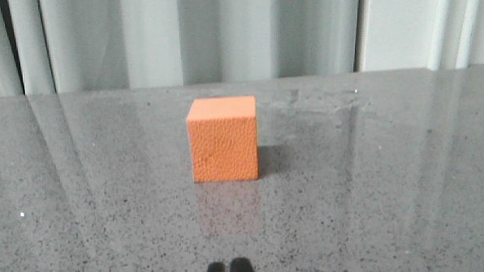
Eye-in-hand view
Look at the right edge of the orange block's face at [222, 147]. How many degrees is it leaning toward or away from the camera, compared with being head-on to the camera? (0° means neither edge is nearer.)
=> 3° toward
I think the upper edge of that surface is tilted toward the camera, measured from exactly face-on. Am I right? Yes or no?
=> yes
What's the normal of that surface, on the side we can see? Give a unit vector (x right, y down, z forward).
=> (0.00, 0.33, -0.94)
